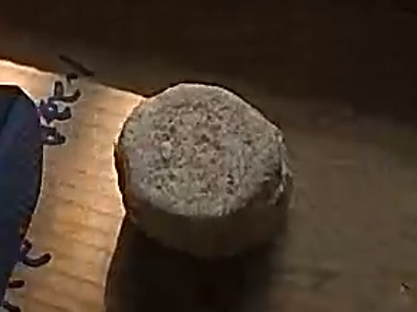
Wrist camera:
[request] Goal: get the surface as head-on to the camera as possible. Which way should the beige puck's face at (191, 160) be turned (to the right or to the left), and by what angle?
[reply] Turn it right by 9°.
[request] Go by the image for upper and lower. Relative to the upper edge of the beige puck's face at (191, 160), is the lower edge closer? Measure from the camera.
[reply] Yes.
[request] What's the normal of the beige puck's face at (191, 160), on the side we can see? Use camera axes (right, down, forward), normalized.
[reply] (-0.14, -0.29, -0.95)
